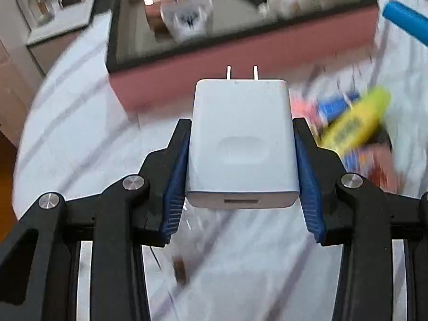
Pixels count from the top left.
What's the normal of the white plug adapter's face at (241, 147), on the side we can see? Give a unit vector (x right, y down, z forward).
x=-0.07, y=-0.37, z=-0.93
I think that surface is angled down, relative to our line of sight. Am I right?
No
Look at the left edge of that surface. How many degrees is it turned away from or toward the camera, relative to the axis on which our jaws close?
1° away
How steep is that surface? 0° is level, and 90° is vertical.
10°
